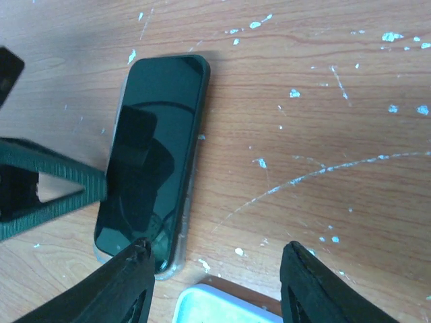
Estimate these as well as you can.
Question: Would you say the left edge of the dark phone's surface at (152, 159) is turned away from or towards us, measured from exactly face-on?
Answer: Away

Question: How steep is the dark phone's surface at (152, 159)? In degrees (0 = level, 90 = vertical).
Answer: 1°

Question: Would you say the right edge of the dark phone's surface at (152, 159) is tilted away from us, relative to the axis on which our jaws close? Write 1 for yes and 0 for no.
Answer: 0

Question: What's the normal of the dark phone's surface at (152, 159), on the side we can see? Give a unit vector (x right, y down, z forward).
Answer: [-0.44, -0.14, -0.89]

